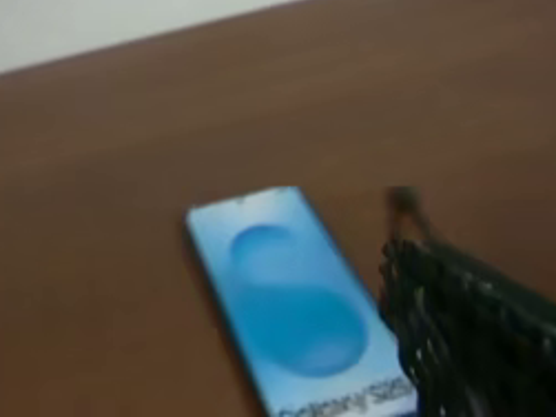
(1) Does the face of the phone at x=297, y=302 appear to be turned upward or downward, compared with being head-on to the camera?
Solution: Up.
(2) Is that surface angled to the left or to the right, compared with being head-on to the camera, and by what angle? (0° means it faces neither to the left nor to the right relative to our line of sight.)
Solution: 1° left.
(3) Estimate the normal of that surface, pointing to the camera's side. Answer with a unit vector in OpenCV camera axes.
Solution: (-0.04, -0.72, -0.69)
